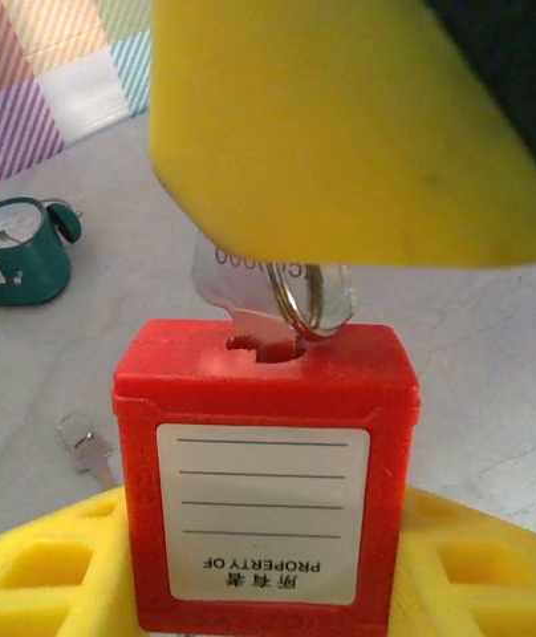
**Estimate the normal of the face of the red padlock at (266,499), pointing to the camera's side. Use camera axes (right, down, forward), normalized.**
x=-0.04, y=0.31, z=-0.95

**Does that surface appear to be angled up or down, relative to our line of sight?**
Down.

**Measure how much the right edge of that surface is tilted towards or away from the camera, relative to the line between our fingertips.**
Towards the camera by 3°.

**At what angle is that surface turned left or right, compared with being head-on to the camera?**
Left by 3°.

